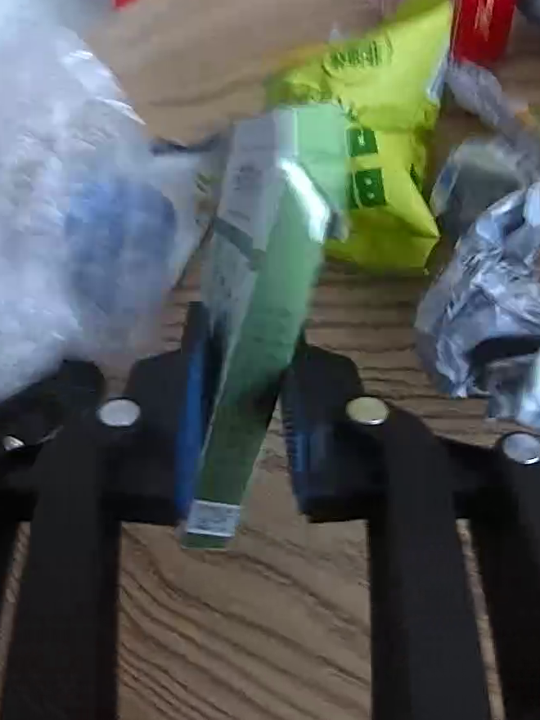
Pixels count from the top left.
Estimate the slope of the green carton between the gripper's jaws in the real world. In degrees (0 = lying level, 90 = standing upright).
26 deg

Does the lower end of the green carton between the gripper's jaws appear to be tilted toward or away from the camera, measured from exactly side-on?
away

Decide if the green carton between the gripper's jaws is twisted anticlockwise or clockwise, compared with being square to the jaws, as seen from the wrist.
clockwise

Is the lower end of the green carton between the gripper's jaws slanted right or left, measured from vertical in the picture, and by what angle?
left by 13 deg

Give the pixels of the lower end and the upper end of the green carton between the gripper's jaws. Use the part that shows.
(204, 550) and (309, 99)

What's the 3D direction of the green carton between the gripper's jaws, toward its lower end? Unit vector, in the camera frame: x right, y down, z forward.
x=-0.21, y=0.89, z=0.39

